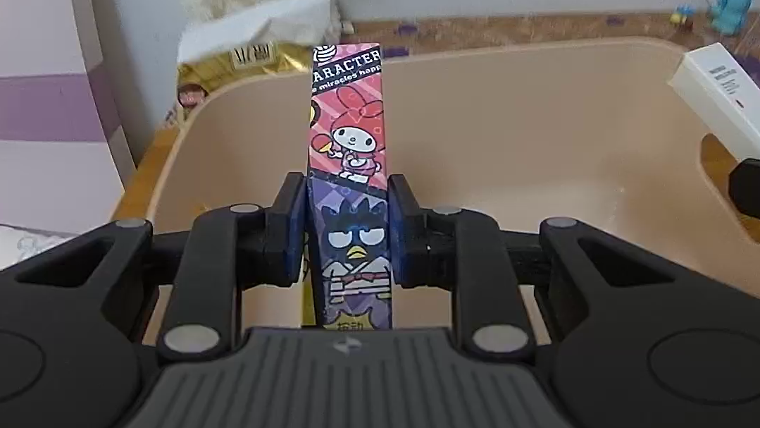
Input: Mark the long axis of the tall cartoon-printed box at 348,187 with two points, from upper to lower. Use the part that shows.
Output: 345,44 and 352,329
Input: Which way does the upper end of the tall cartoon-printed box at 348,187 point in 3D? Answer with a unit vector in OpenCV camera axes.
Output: (-0.05, -0.96, 0.27)
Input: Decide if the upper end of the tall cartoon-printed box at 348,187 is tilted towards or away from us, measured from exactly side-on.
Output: away
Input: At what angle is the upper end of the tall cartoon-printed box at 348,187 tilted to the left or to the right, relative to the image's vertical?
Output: 1 degree left
